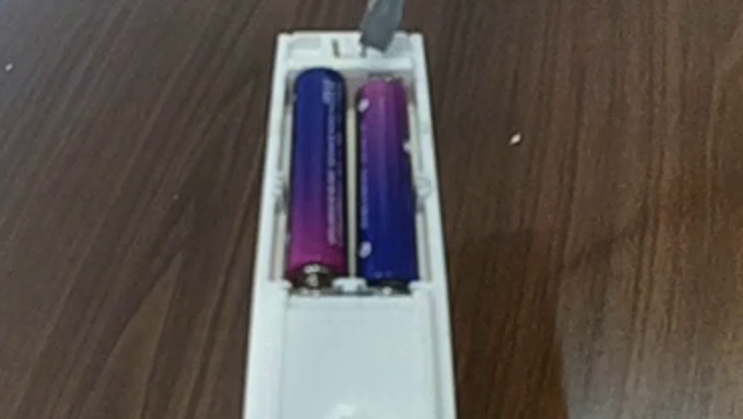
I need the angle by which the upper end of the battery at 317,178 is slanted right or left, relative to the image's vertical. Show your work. Ends: upper 320,69; lower 314,287
Result: Right by 1°
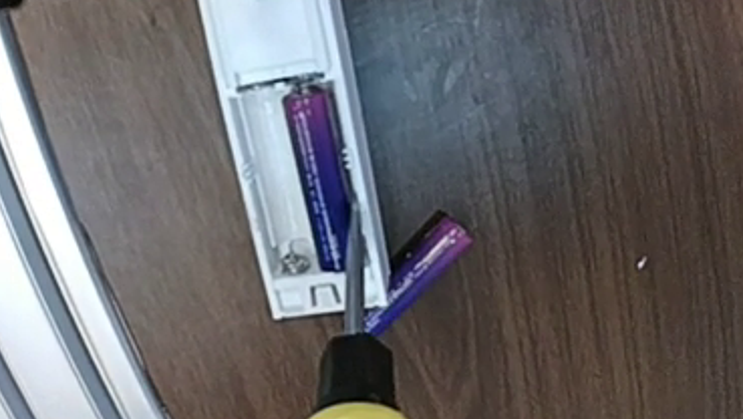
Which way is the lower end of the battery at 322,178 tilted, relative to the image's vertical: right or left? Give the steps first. Ends: lower 338,271; upper 306,84
Result: Right
